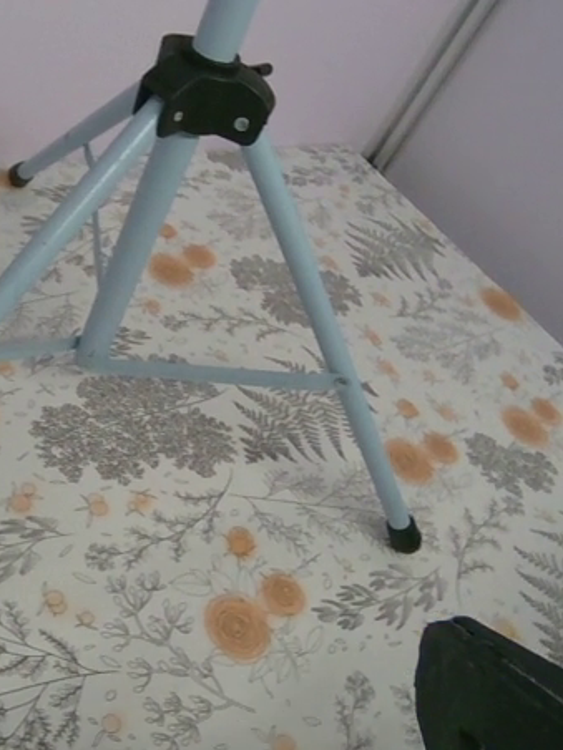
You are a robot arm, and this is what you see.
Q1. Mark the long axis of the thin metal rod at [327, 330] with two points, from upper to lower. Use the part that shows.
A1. [253, 136] and [401, 528]

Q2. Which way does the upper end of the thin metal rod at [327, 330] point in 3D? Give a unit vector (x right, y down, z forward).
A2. [-0.31, -0.74, -0.60]

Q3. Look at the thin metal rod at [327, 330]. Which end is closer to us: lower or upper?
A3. Upper

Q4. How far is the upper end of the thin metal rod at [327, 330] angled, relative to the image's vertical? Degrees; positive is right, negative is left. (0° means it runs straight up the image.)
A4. -21

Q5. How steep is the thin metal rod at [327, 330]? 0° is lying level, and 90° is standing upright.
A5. 45 deg

